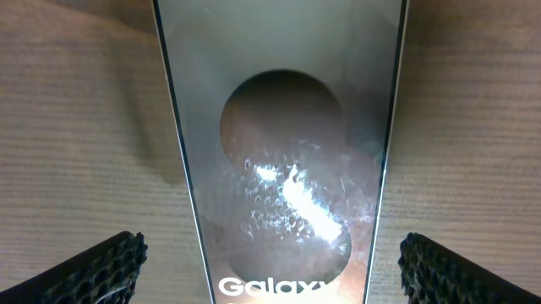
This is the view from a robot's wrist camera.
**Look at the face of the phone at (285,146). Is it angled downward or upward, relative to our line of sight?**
down

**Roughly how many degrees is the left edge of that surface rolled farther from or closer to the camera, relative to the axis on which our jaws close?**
farther by 2 degrees

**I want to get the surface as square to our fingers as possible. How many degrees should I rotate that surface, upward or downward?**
turn it down by 2 degrees

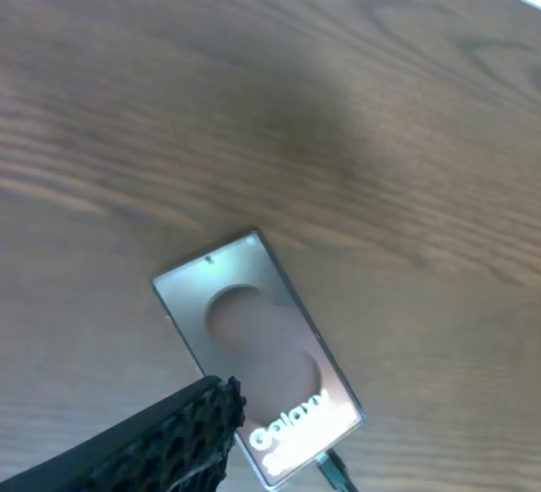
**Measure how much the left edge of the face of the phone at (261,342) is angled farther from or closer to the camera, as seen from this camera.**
closer by 3 degrees

